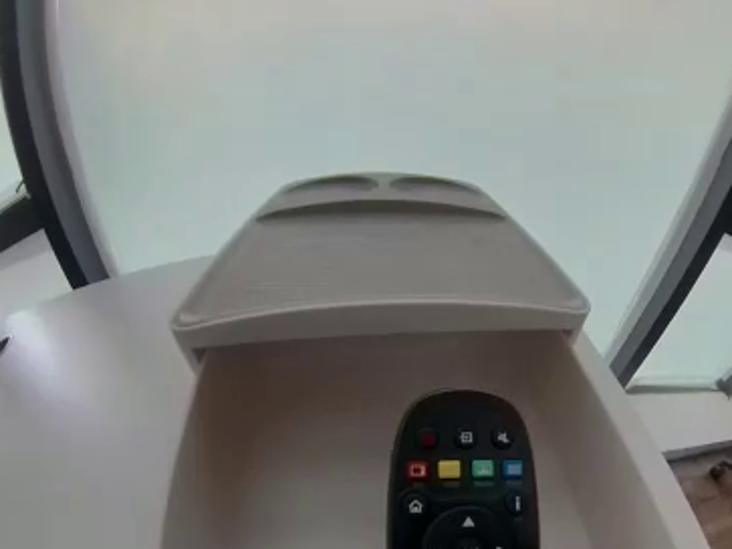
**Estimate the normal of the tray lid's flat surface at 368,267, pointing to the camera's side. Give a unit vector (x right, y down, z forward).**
x=-0.05, y=-0.86, z=-0.50

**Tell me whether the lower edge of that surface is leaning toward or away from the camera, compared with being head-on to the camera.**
Toward.

